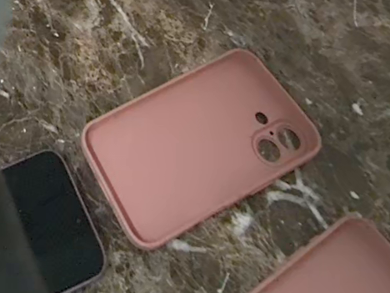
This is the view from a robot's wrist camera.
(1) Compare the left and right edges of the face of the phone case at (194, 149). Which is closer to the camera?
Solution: left
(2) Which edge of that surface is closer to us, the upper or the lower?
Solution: lower
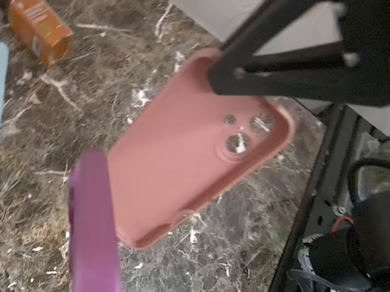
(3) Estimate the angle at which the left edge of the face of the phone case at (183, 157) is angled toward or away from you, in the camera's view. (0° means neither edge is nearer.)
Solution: away by 4°
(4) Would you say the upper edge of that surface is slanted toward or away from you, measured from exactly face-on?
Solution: toward
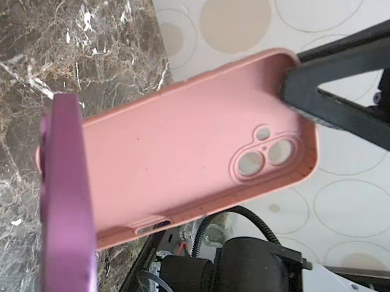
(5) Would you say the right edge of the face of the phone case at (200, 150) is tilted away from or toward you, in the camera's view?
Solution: away
